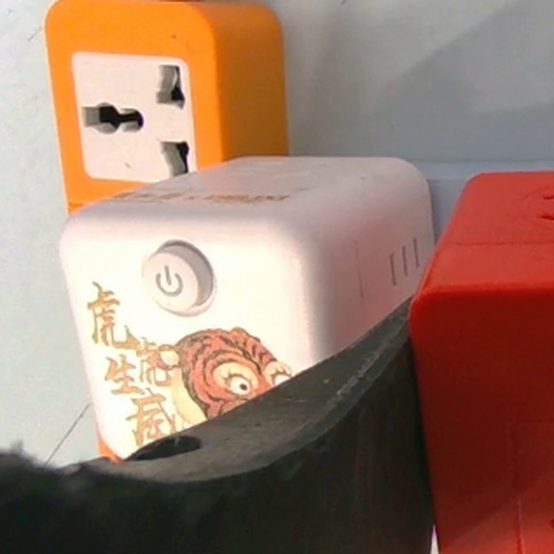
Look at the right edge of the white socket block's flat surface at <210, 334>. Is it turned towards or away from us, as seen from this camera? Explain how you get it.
Normal (right, down, forward): (-0.52, 0.31, -0.79)
Result: Towards
